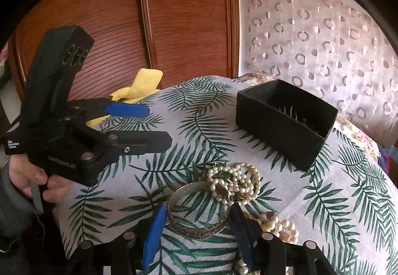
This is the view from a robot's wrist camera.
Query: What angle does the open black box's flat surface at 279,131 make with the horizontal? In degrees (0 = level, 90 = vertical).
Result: 90 deg
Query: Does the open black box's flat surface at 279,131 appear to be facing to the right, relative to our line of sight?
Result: no
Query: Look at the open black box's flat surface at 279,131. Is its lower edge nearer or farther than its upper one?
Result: farther
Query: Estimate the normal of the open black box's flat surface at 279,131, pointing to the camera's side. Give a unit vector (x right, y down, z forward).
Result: x=-0.78, y=0.45, z=-0.43
